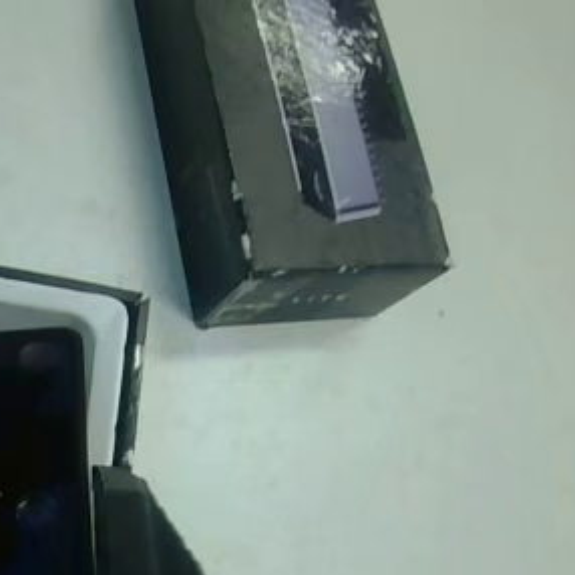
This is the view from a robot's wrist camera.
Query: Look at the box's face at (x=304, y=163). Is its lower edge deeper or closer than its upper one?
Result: closer
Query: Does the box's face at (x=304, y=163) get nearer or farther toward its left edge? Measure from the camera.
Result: nearer
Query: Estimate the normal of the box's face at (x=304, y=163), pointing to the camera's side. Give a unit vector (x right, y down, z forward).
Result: [0.50, -0.45, -0.74]
